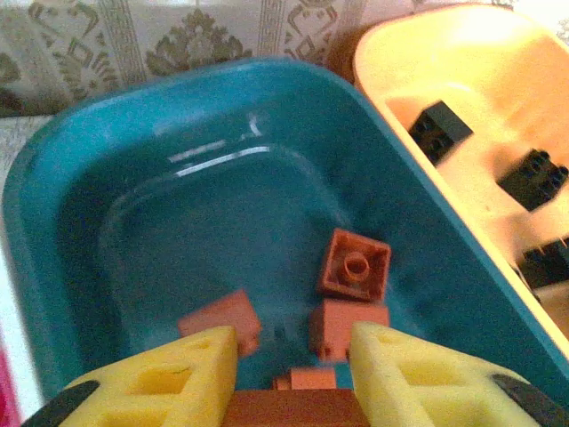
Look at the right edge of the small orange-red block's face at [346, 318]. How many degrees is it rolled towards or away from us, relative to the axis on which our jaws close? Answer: Away by 10 degrees
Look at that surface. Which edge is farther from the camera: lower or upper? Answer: Upper
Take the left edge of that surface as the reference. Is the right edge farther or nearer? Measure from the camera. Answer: Farther
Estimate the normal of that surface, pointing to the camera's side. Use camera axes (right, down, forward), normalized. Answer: x=0.15, y=-0.41, z=-0.90
